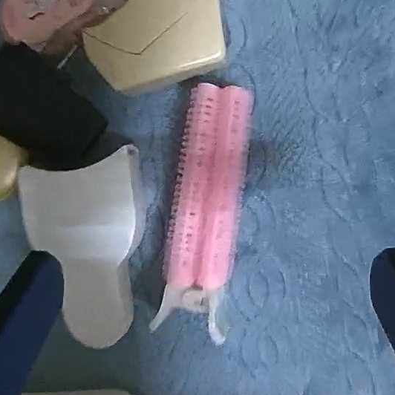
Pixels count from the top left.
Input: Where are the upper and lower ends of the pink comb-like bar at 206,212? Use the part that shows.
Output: 226,85 and 185,338
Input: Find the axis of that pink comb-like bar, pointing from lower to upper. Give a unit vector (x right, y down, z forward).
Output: [0.16, -0.99, -0.05]
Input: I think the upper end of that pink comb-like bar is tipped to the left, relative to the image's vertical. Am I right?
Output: nope
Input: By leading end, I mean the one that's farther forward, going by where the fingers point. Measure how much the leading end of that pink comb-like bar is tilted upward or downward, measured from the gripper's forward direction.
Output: up by 70°
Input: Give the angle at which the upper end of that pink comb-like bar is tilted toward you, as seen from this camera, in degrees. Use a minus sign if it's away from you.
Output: 5
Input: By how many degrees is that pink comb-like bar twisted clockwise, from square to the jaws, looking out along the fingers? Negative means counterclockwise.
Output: 9
